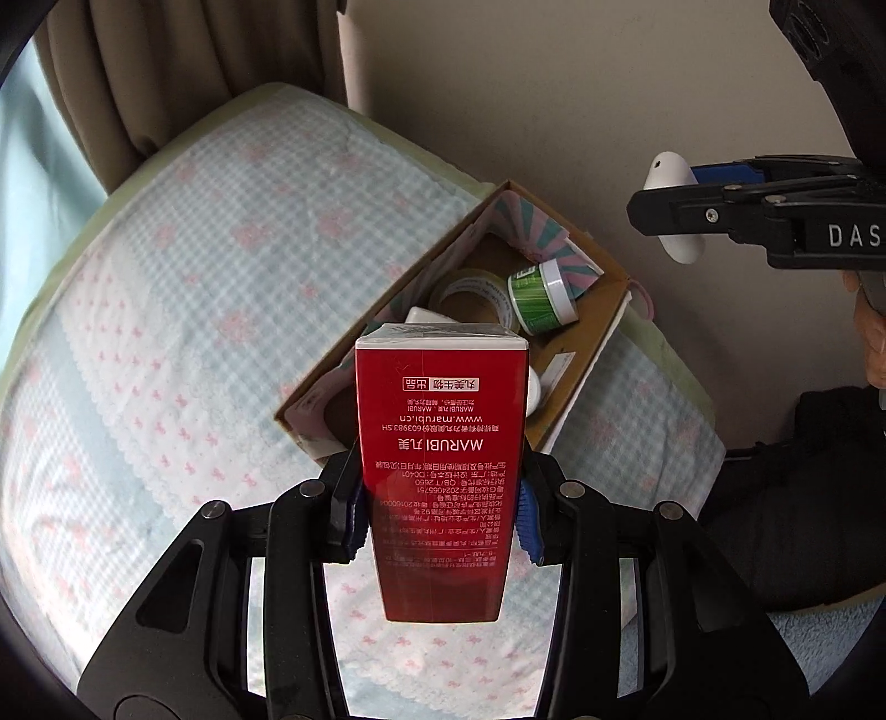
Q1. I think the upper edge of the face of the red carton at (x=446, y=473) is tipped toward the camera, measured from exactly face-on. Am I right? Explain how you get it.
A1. Normal (right, down, forward): (0.00, 0.16, -0.99)
Result: yes

